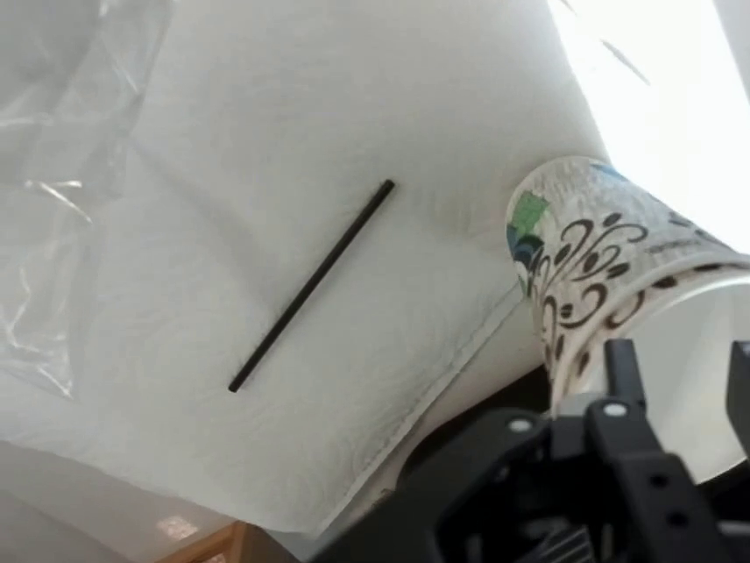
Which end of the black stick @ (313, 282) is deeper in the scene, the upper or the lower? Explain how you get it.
Ends: lower (229, 390); upper (391, 180)
Axis, upper to lower (right, down, forward): [-0.57, 0.75, 0.34]
Result: lower
